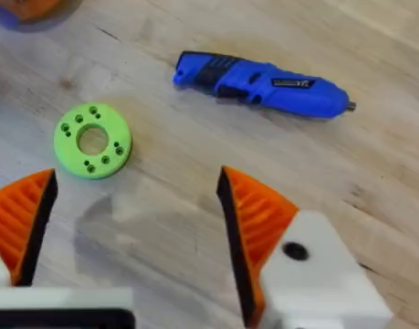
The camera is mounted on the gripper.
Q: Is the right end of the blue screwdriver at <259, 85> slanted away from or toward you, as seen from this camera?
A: away from me
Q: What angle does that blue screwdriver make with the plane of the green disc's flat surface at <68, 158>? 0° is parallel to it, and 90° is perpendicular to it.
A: 4 degrees
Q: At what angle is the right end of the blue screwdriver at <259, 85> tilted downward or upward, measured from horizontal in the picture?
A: downward by 14 degrees
